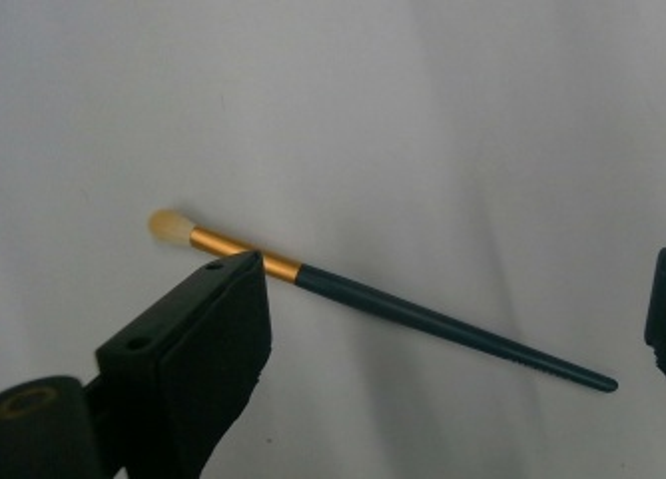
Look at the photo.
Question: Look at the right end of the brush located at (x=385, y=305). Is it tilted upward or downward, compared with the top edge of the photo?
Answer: downward

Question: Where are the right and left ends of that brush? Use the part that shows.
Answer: (x=616, y=389) and (x=150, y=218)

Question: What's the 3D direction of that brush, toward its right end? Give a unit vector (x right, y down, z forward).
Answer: (0.93, 0.36, -0.11)

